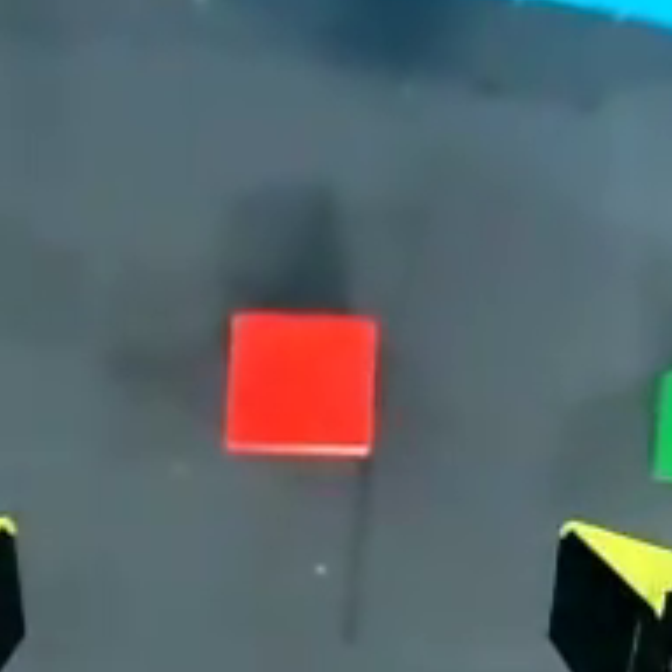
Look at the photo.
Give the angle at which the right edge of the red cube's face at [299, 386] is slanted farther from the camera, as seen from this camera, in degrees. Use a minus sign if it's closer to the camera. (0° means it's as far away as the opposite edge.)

1

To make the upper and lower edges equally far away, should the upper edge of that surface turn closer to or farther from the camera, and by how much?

0 degrees

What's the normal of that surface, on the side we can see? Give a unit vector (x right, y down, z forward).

(0.06, -0.07, -1.00)

